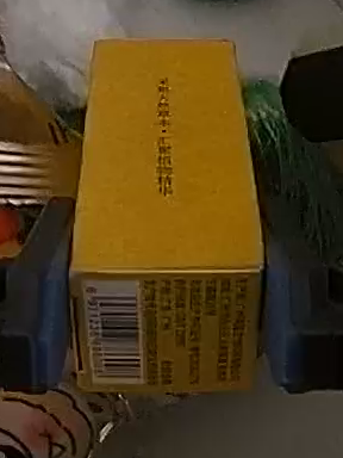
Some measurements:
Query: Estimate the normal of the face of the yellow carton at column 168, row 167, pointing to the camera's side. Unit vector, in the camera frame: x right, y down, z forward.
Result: (0.01, -0.72, -0.69)
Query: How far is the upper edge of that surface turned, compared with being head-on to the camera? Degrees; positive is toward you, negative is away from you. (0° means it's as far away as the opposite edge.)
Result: -50
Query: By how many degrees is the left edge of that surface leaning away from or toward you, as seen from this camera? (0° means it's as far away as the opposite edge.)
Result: 1° toward
